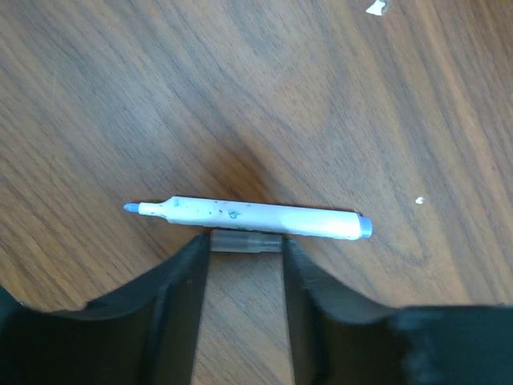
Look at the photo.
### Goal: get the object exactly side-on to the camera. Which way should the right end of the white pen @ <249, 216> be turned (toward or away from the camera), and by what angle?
Turn it 1° toward the camera

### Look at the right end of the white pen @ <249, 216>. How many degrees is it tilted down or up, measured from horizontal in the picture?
5° down

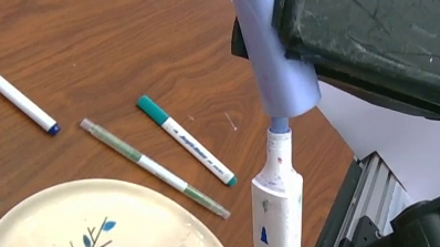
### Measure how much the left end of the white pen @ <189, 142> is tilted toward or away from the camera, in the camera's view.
5° toward the camera

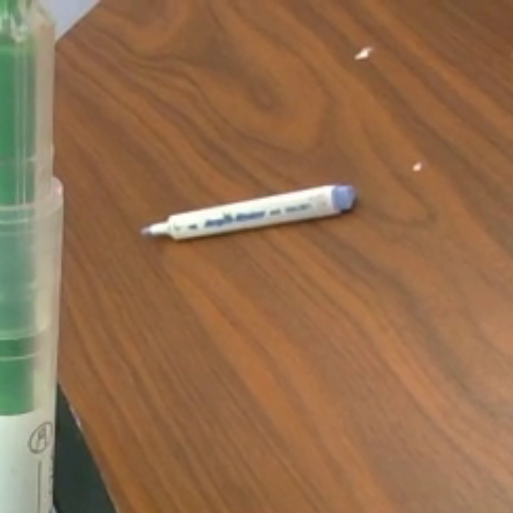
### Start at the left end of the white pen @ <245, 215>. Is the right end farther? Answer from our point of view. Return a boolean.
False

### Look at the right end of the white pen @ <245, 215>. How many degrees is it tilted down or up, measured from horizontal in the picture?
10° up

